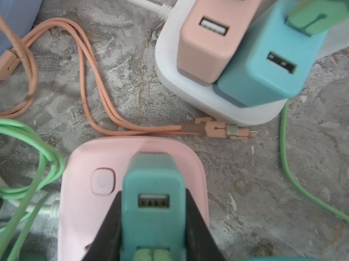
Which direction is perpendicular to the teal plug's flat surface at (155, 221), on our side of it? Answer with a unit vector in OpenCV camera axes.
[0.12, 0.03, -0.99]
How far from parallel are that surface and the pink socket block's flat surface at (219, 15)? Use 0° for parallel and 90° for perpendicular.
5 degrees
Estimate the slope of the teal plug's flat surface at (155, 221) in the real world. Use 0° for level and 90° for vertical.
1 degree
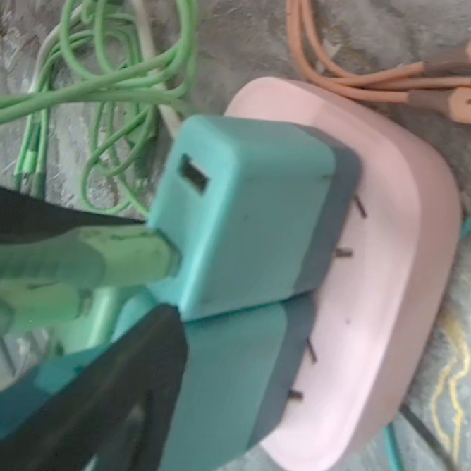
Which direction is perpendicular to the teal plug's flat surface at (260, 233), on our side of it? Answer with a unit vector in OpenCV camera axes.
[0.47, 0.54, -0.70]
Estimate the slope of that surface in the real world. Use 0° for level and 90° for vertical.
84 degrees
